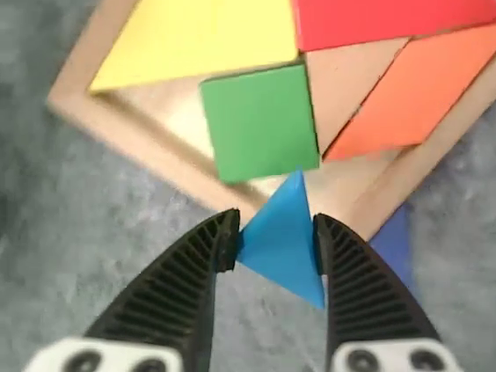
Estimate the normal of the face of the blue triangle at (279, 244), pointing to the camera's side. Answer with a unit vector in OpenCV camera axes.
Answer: (-0.29, 0.15, -0.95)
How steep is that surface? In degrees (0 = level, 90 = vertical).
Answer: 19°
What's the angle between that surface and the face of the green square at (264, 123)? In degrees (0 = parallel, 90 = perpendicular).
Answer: 18°
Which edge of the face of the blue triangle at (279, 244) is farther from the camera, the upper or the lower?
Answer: the lower edge
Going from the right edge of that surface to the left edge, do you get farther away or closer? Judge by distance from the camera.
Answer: farther away
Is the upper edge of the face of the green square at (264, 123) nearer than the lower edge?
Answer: yes
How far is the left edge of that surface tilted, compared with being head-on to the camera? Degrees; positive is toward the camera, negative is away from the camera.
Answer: -3
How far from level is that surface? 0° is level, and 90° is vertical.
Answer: 1°
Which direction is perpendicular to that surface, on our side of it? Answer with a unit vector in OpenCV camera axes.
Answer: (-0.09, 0.38, -0.92)
